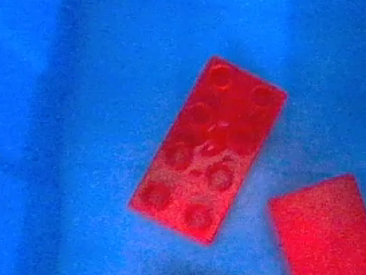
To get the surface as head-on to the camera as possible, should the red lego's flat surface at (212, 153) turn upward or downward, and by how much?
turn it 11° down
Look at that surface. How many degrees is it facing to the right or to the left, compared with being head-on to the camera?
3° left
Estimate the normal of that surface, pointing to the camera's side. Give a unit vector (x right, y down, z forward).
[-0.10, -0.22, -0.97]
